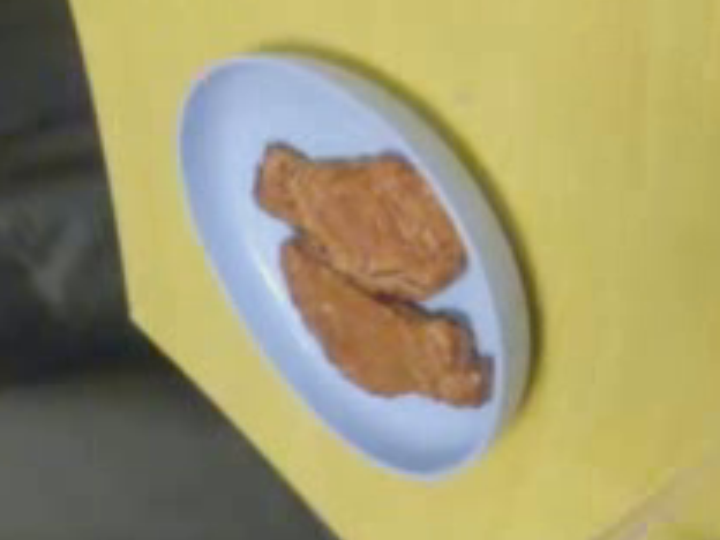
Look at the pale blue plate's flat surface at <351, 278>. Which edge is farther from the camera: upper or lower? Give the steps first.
Normal (right, down, forward): (-0.82, 0.26, -0.52)
Result: The lower edge.
